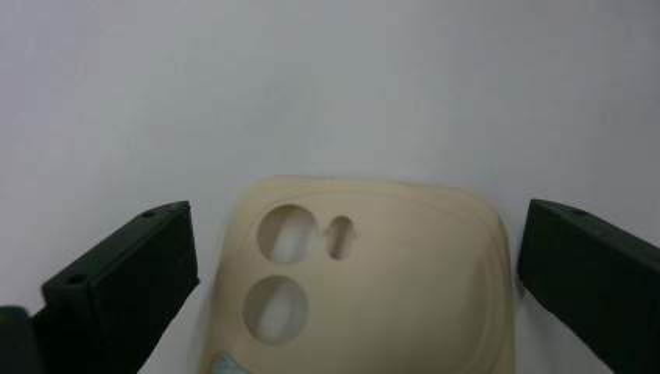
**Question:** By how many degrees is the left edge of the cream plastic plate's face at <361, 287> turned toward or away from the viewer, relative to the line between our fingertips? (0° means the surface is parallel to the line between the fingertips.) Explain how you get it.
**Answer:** Normal (right, down, forward): [-0.11, -0.34, -0.93]
Line between the fingertips: [1.00, 0.01, 0.00]
Result: away by 6°

